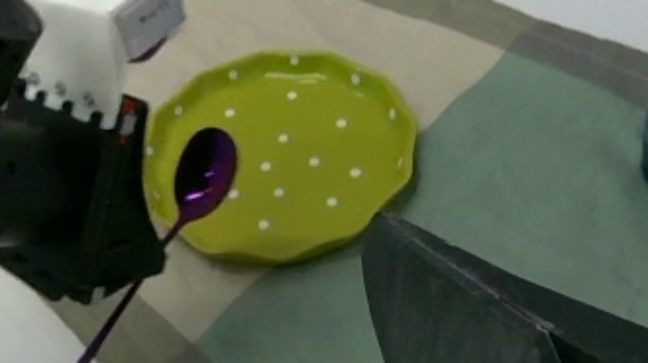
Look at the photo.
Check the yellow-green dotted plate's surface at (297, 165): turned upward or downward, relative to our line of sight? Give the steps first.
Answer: Normal (right, down, forward): (-0.10, -0.62, -0.77)
Result: Upward.
